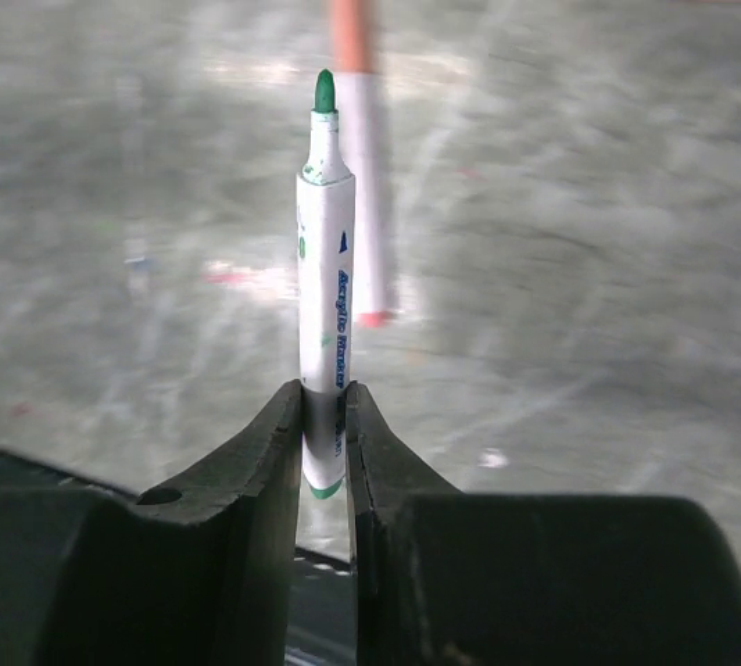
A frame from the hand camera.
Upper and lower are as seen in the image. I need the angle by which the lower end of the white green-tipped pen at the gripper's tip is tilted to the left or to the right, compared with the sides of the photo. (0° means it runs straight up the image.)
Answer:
0 degrees.
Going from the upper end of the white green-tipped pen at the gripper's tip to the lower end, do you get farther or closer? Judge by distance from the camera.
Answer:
Farther.
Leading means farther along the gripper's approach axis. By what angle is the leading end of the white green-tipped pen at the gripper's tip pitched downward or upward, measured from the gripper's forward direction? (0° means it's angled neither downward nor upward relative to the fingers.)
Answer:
64 degrees up.
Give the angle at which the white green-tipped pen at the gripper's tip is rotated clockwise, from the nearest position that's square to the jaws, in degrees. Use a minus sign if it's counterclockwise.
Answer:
1
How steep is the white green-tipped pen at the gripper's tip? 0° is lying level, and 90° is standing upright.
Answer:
7 degrees.
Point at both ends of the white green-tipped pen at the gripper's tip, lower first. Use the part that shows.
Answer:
[324, 497] and [326, 70]
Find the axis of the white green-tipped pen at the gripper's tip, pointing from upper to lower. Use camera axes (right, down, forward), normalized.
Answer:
x=-0.04, y=0.91, z=0.42
